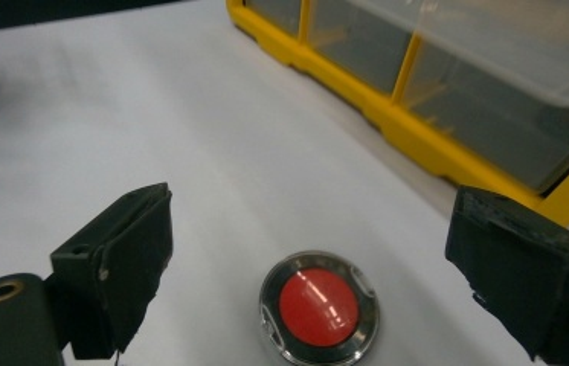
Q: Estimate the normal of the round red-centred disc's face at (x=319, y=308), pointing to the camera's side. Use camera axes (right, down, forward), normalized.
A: (0.04, -0.66, -0.75)
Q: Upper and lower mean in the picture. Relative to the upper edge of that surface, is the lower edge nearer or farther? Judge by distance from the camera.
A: Nearer
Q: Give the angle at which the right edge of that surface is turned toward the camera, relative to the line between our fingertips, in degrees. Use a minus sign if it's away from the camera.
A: 0
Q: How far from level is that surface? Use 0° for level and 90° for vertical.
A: 2 degrees
